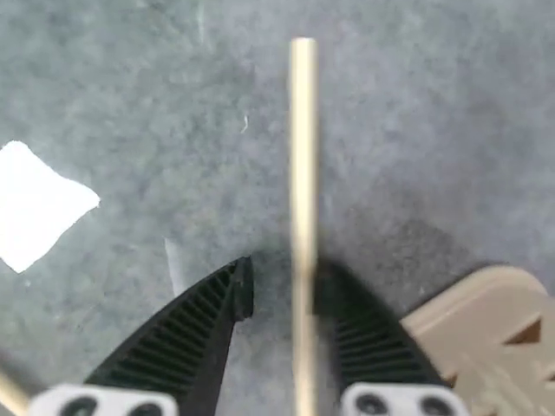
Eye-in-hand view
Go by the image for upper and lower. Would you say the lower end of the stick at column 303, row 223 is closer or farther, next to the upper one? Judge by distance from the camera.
farther

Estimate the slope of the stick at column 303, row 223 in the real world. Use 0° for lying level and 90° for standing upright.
0 degrees

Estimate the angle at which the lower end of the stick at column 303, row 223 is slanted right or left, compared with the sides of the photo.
0 degrees

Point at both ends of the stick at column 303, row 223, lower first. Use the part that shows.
column 304, row 415 and column 302, row 38

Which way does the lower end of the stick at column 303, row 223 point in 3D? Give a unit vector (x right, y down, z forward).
(0.01, 0.99, 0.15)

